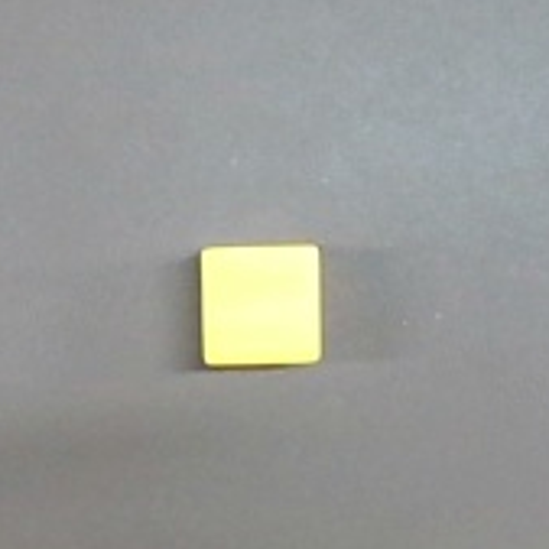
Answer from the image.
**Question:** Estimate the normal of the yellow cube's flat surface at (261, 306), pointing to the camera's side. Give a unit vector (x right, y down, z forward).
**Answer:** [-0.02, -0.07, -1.00]

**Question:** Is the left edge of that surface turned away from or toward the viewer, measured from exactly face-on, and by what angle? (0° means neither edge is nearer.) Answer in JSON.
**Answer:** {"direction": "away", "degrees": 2}

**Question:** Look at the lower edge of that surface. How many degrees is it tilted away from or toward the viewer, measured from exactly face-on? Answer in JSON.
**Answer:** {"direction": "toward", "degrees": 3}

